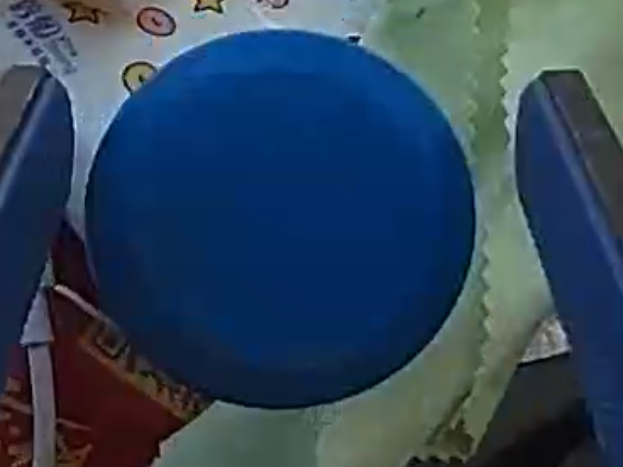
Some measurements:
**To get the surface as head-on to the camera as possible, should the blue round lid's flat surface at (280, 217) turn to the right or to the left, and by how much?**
0 deg

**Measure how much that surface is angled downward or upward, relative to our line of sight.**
6 deg down

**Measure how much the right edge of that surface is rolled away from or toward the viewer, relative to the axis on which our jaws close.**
1 deg away

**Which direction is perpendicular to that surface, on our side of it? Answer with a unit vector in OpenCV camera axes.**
[0.03, 0.12, -0.99]

